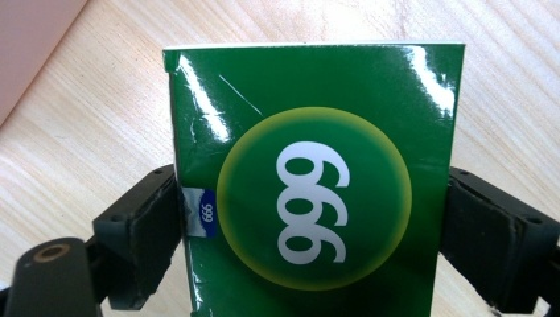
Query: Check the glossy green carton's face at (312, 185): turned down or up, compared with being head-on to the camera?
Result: down
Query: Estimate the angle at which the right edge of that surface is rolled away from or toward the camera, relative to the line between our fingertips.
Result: 4 deg toward
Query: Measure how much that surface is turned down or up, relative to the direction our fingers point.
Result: 5 deg up
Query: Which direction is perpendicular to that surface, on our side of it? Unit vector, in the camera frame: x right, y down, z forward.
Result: x=-0.06, y=0.23, z=-0.97
